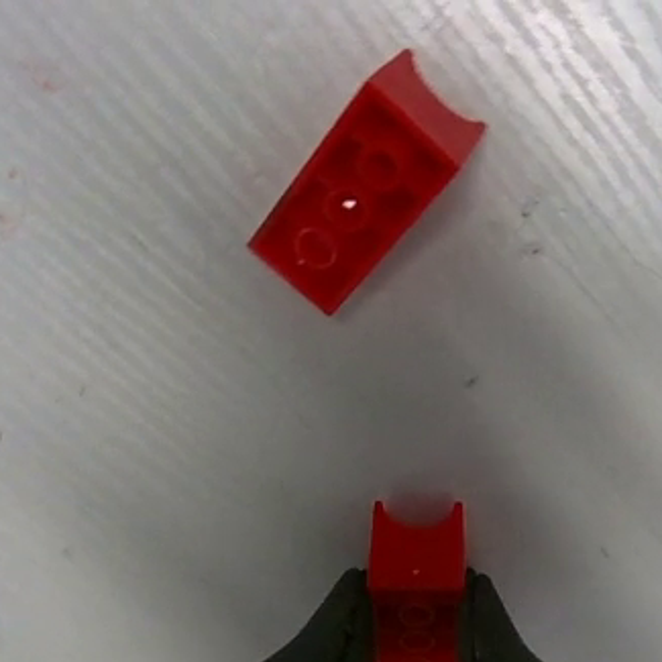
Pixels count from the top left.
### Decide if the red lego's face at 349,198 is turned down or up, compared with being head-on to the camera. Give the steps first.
Normal (right, down, forward): [-0.32, 0.46, -0.83]
Result: Down.

